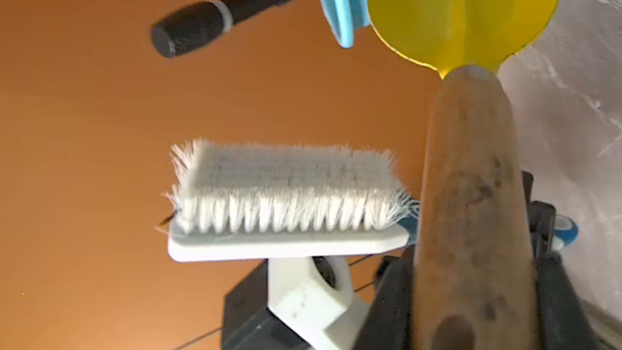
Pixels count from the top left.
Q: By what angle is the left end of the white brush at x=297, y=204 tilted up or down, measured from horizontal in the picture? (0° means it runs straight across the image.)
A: Up by 2 degrees.
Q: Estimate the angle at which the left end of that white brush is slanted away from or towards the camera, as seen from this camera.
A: Towards by 5 degrees.
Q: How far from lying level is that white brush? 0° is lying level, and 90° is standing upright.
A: 64 degrees.
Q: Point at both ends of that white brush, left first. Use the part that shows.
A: x=161, y=199 and x=416, y=207
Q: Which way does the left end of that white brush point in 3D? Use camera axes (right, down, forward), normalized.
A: (-0.99, -0.10, -0.10)
